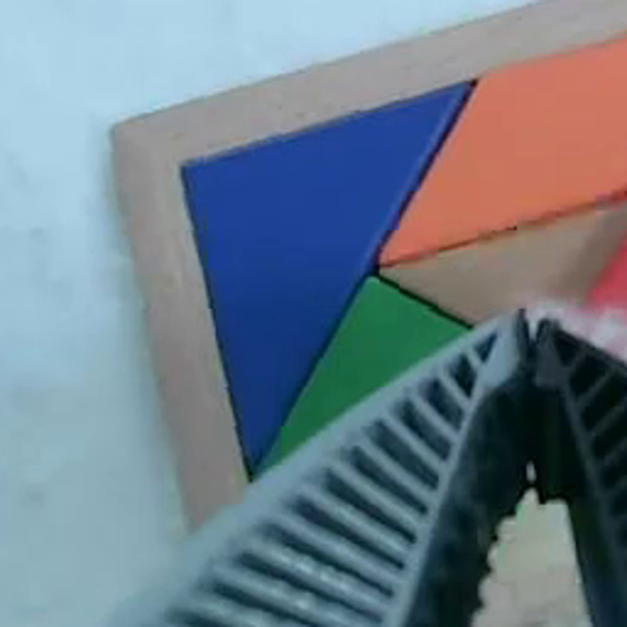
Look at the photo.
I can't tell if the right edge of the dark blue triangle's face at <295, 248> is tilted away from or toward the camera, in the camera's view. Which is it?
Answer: toward the camera
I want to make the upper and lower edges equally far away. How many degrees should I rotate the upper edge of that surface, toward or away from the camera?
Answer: turn it 6 degrees toward the camera
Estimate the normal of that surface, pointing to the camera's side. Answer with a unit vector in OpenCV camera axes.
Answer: (-0.22, -0.04, -0.97)
